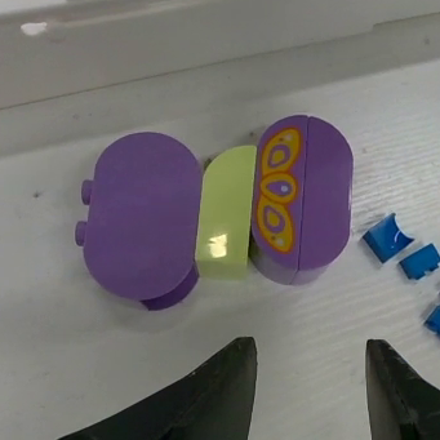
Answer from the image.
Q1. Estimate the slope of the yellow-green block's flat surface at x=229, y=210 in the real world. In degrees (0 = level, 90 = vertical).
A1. 1°

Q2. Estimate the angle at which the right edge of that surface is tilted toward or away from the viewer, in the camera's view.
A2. 1° toward

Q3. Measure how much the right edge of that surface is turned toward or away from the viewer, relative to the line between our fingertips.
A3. 11° away

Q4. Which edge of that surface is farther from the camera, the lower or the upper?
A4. Upper

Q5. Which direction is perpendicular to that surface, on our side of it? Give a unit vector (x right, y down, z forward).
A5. (-0.03, -0.31, -0.95)

